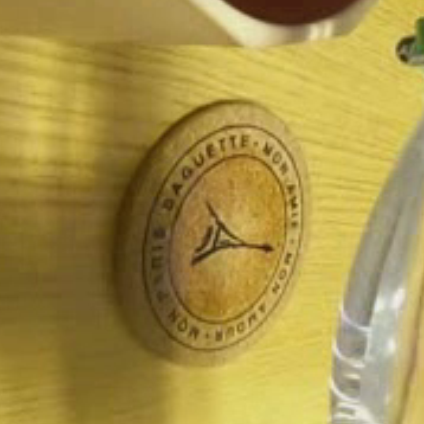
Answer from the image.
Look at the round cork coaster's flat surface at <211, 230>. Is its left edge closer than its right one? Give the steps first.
Normal (right, down, forward): x=0.68, y=0.01, z=-0.73
Result: Yes.
